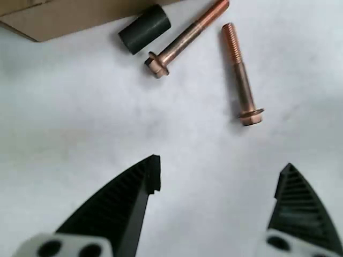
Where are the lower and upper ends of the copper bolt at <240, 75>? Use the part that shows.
<252, 124> and <228, 23>
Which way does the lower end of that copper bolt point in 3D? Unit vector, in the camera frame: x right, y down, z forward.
(0.24, 0.97, 0.01)
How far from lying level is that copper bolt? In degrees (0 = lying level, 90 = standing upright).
3°
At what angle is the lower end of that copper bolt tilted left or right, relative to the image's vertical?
right by 14°
